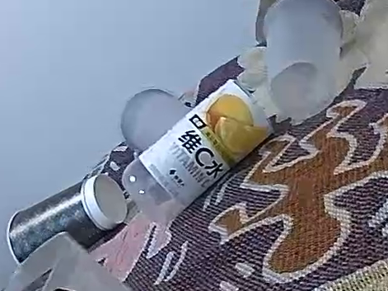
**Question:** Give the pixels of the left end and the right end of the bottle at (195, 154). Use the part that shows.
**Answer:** (137, 208) and (256, 101)

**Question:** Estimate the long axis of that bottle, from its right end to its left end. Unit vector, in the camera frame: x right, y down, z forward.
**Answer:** (-0.75, 0.66, 0.02)

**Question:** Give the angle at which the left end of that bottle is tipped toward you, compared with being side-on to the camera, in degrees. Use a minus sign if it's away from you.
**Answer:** -2

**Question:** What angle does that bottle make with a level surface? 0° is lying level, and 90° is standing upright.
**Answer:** 1 deg.

